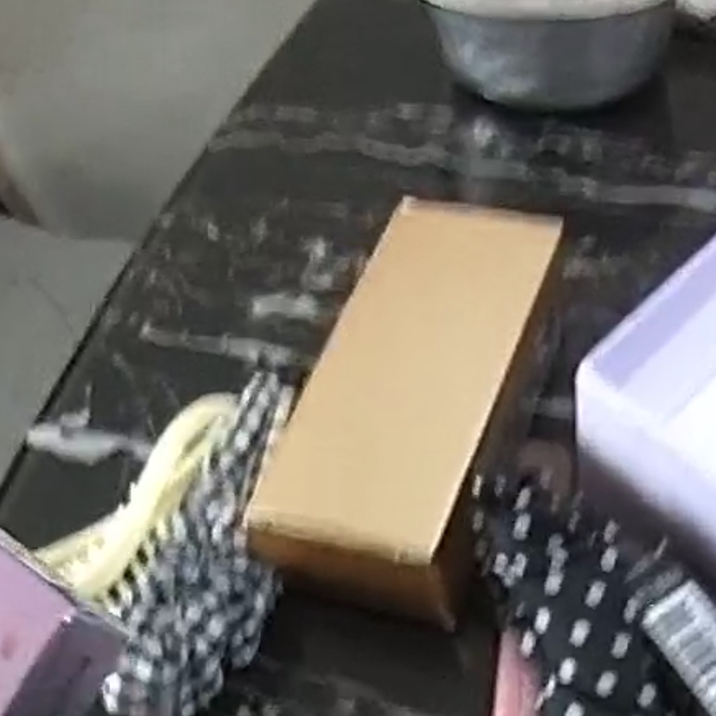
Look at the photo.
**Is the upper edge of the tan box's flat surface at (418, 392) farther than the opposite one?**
Yes.

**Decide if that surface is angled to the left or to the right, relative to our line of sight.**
Left.

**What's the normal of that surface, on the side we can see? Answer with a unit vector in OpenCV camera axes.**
x=-0.22, y=-0.61, z=-0.76

